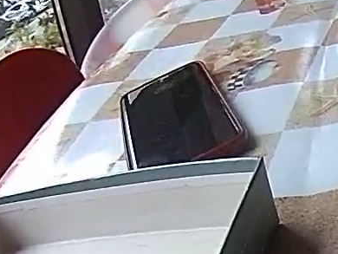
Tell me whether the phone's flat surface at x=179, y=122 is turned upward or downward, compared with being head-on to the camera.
Up

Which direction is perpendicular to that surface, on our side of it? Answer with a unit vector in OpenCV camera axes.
(-0.35, -0.85, -0.41)

